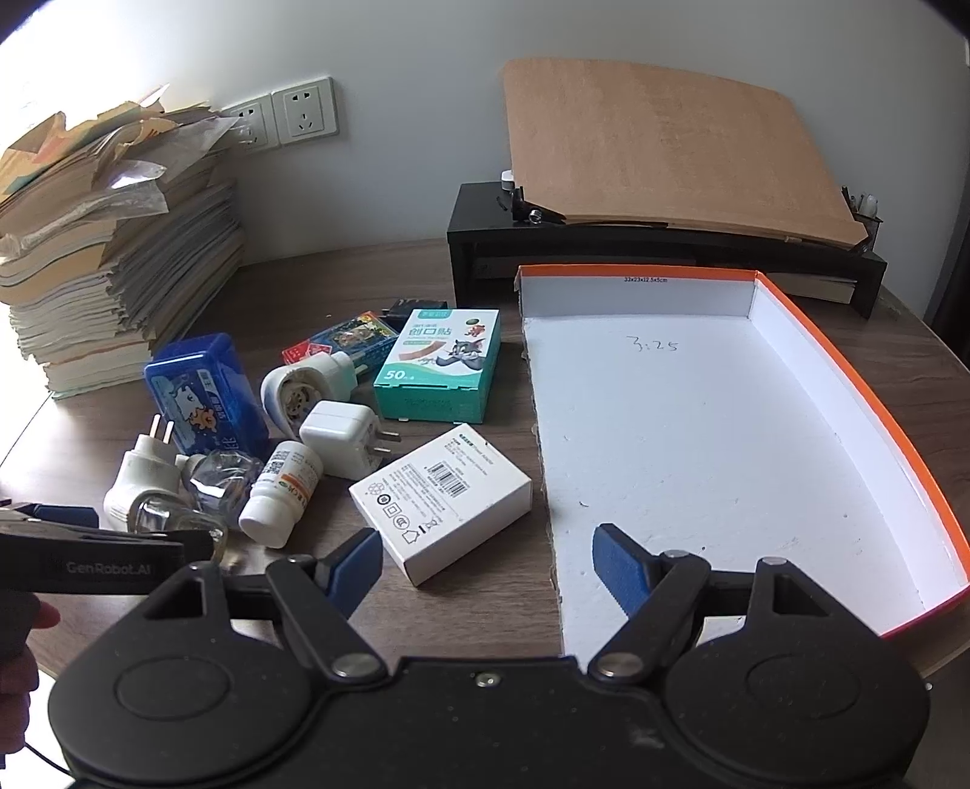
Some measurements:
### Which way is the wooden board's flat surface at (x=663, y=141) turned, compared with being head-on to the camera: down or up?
Up

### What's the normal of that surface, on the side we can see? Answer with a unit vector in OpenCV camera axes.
(-0.07, -0.26, -0.96)

